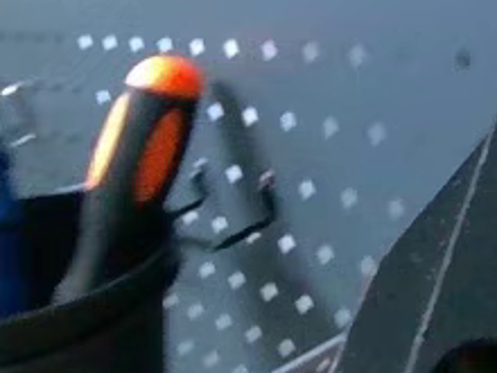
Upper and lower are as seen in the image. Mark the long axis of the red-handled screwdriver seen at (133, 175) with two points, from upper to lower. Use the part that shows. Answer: (170, 54) and (93, 305)
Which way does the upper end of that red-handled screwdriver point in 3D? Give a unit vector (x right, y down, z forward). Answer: (0.22, -0.97, -0.13)
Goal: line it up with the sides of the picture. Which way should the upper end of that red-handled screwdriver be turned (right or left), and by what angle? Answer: Turn it 17° left.
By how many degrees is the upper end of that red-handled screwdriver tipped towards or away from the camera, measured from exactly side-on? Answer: 8° towards the camera.
